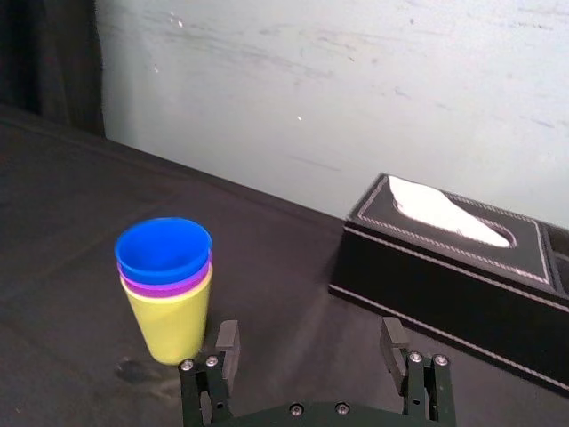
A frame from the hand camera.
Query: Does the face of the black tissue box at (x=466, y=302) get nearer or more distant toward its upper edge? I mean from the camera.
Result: Nearer.
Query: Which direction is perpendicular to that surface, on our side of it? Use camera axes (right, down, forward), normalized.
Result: [-0.48, 0.44, -0.76]
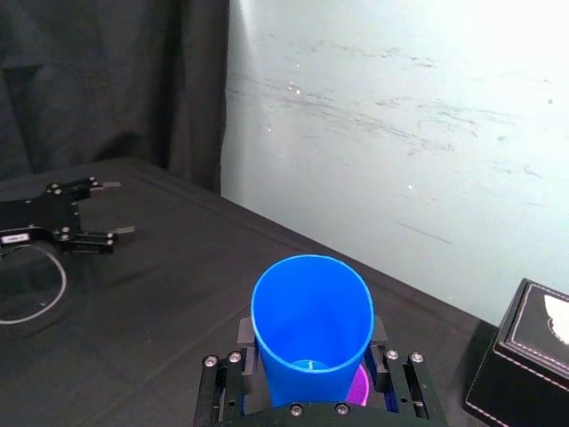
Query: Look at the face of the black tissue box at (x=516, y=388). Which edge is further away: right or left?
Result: The left edge.
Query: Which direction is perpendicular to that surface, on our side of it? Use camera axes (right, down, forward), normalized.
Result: [-0.65, 0.33, -0.69]
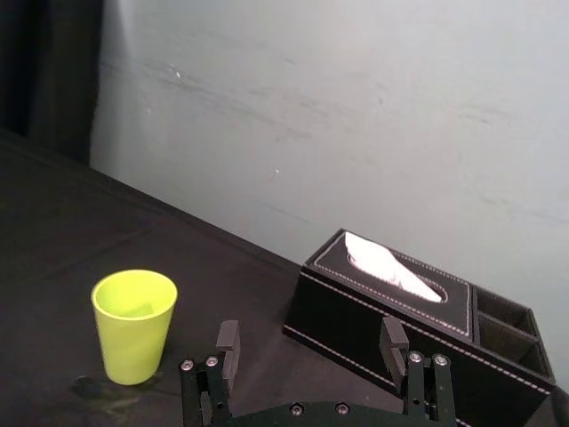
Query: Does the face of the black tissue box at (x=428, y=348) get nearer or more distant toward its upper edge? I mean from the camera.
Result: Nearer.
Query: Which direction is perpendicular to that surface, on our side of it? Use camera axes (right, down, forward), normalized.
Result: [-0.45, 0.28, -0.85]
